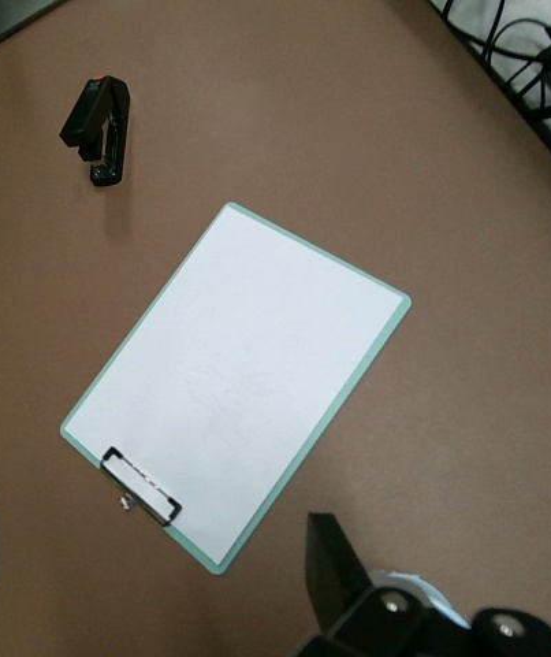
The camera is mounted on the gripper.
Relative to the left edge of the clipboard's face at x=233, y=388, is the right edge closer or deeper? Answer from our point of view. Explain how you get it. Normal (right, down, forward): (-0.16, -0.32, -0.94)
Result: Closer
